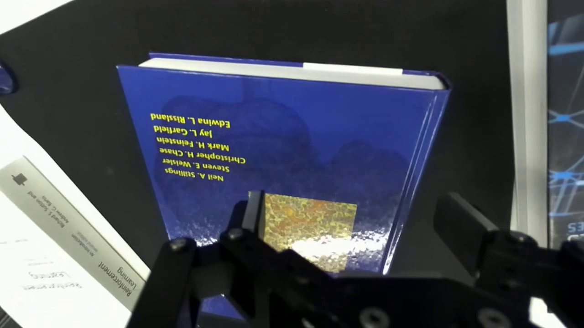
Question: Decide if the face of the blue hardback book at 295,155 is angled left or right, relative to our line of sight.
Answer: Left

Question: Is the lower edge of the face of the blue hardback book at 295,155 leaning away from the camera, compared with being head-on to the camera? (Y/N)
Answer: Y

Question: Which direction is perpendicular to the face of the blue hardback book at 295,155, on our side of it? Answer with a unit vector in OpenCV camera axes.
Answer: [-0.17, 0.58, -0.80]

